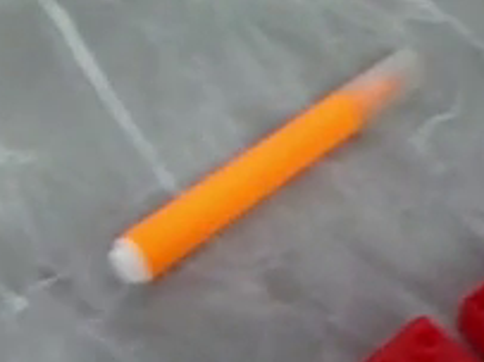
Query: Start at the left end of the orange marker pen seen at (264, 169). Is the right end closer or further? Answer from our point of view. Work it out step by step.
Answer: Ends: right (418, 63); left (116, 275)
Axis, left to right (right, down, forward): x=0.76, y=-0.51, z=0.41
Result: further
